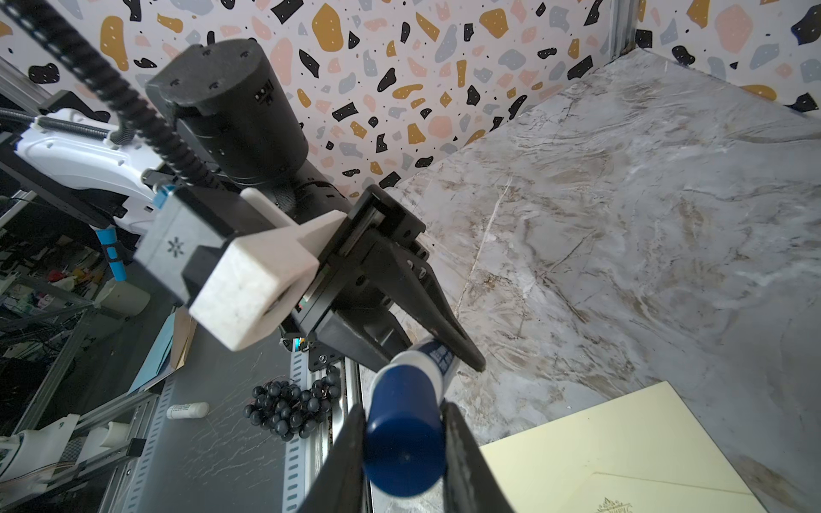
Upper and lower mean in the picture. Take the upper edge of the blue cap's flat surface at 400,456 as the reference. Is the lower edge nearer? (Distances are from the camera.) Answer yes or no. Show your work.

Normal (right, down, forward): x=-0.01, y=0.08, z=-1.00
Result: no

